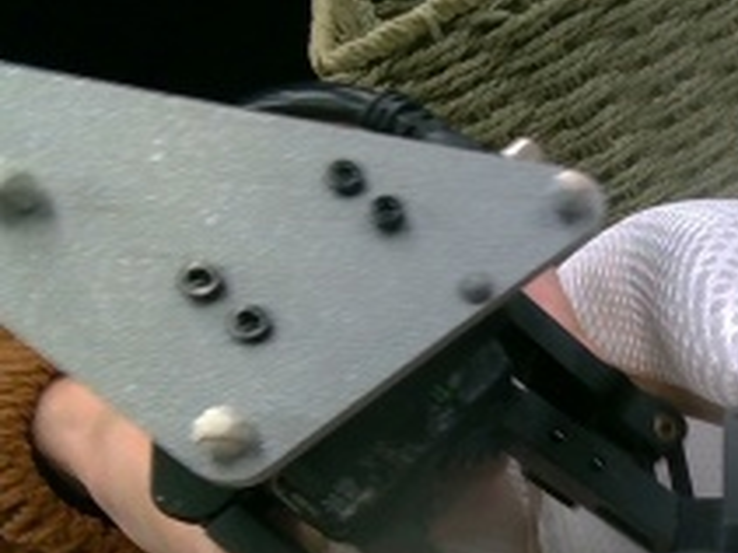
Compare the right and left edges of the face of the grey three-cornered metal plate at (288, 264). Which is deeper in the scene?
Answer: left
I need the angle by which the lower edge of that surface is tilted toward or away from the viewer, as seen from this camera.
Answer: 21 degrees toward
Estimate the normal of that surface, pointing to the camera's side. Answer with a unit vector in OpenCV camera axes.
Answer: [-0.08, -0.34, -0.94]
